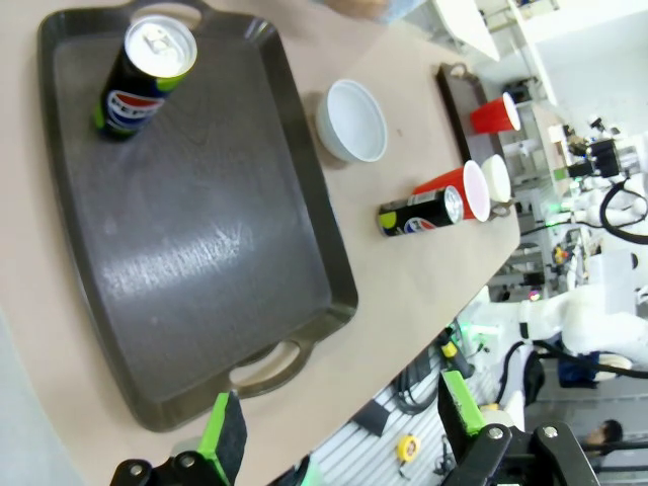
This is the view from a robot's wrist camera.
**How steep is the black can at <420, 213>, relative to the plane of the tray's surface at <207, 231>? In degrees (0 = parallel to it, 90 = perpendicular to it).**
89 deg

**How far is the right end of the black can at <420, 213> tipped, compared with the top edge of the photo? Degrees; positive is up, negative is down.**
13

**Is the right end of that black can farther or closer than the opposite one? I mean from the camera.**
Closer

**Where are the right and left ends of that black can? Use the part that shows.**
<463, 204> and <378, 223>

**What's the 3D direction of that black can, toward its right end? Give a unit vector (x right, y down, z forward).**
x=0.68, y=-0.14, z=-0.72

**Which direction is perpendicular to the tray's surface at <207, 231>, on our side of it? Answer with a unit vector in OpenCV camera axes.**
x=0.70, y=-0.13, z=-0.71

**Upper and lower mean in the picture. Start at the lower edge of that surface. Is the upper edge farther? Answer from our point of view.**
Yes

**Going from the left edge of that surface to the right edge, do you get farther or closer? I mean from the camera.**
Farther

